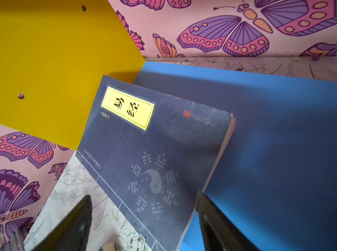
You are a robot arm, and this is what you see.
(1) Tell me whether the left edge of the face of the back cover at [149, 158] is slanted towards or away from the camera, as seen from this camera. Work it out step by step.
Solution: Normal (right, down, forward): (-0.42, -0.18, -0.89)
Result: Away from the camera.
